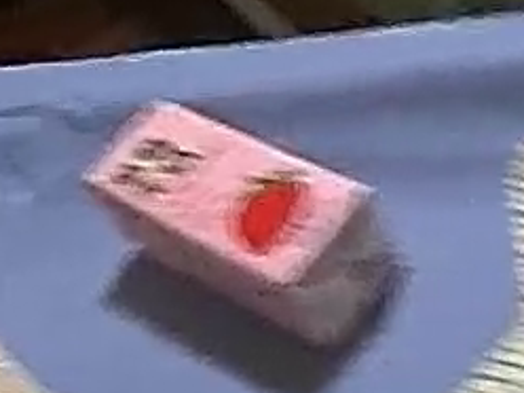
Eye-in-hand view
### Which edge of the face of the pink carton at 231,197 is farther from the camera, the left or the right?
The left edge.

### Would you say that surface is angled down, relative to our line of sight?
No.

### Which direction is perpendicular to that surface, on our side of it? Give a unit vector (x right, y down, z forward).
[-0.42, -0.64, -0.64]

